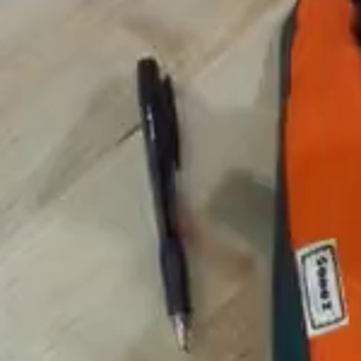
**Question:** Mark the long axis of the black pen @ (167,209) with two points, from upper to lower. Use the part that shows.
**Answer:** (152,58) and (181,350)

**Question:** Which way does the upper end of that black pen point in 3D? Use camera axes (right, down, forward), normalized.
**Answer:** (-0.09, -0.89, 0.45)

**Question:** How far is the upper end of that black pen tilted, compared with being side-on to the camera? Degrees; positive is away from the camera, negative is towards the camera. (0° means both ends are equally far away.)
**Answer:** 26

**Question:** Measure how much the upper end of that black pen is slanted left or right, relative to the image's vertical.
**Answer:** 6 deg left.

